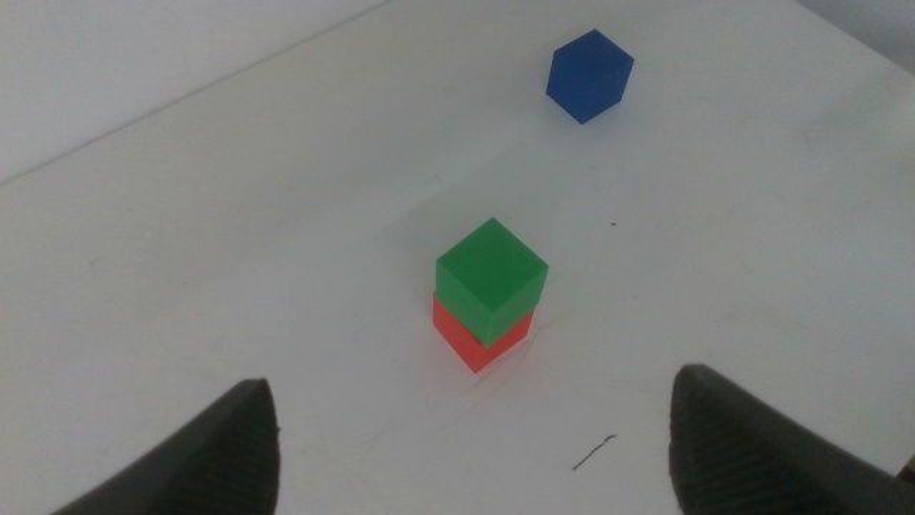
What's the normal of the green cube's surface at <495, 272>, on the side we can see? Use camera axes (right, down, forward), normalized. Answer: x=-0.02, y=-0.41, z=-0.91
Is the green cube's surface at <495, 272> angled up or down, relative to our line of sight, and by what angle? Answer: up by 23 degrees
